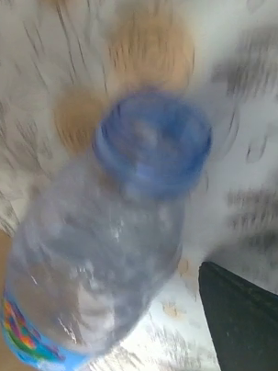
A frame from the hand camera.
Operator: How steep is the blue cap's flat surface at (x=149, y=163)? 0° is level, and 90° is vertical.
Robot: 71°.
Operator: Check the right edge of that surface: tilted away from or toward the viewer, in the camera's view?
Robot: Away.
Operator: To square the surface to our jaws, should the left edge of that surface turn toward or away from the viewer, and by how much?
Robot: Turn it 1° away from the viewer.
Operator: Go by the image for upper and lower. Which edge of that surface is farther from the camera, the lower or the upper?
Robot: Upper.
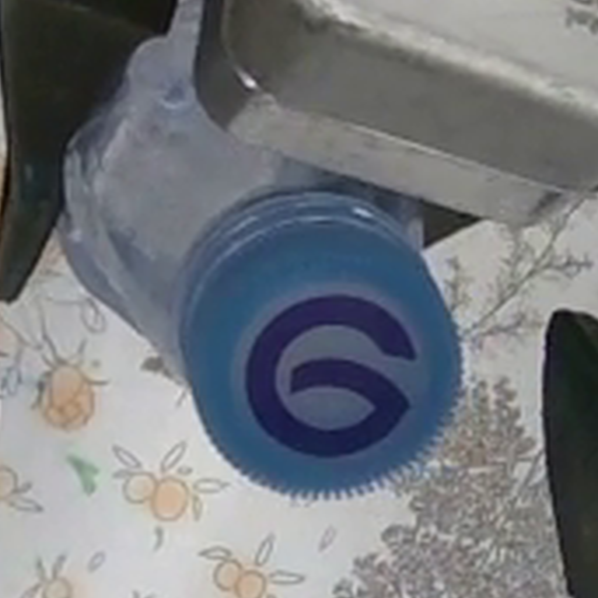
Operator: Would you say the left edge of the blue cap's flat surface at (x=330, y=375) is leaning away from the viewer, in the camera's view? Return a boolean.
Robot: False
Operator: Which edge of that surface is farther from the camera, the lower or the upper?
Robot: Lower.
